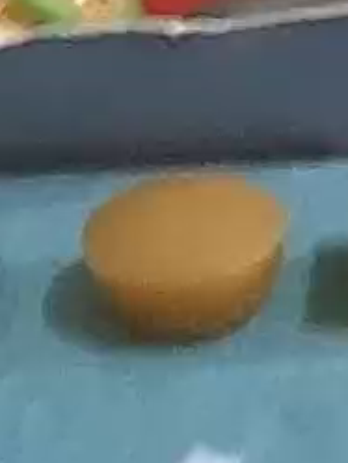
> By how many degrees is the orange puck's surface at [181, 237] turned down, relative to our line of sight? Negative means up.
-54
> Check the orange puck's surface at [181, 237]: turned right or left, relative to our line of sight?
left
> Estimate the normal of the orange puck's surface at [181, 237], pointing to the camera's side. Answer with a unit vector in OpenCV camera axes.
x=-0.13, y=-0.80, z=-0.58
